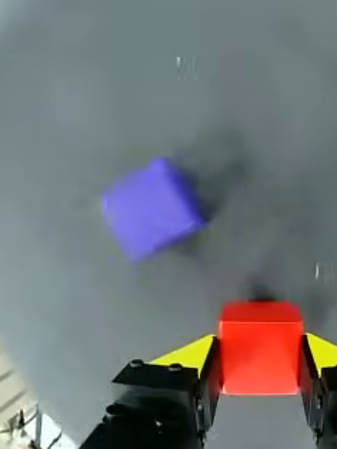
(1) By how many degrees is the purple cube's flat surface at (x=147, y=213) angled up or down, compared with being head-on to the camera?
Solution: 0°.
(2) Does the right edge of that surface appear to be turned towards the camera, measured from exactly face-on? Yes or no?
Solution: Yes.
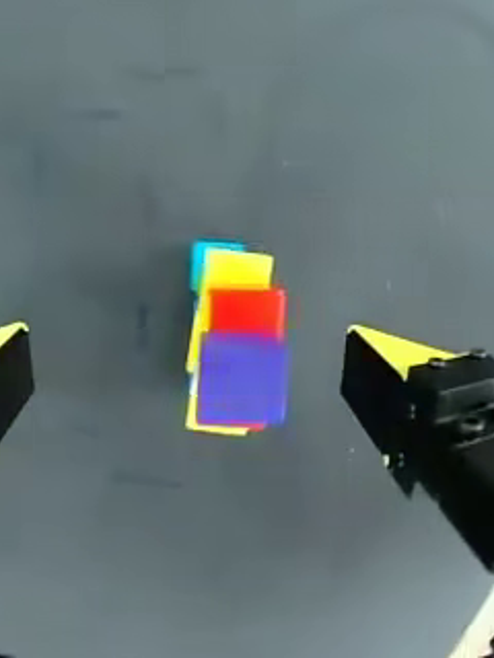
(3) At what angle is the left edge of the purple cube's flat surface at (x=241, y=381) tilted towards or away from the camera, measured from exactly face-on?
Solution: 4° towards the camera.
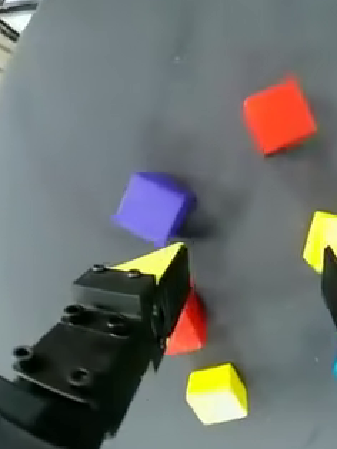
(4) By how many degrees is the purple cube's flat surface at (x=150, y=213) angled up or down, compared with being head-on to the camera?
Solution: 6° down.
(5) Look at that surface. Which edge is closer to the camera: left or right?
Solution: The right edge.
